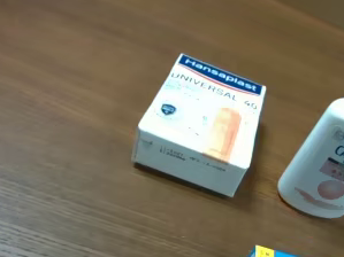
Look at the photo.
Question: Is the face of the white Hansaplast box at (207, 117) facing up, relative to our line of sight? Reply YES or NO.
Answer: YES

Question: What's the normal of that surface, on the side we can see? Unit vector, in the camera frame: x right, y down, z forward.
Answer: x=0.18, y=-0.71, z=-0.68

